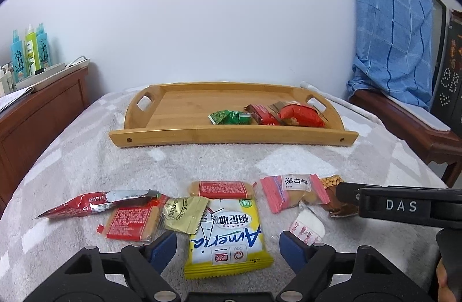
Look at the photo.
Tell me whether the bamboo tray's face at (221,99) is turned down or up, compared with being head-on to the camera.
up
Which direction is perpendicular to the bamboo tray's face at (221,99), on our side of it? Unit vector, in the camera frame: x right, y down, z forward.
[0.01, -0.86, -0.51]
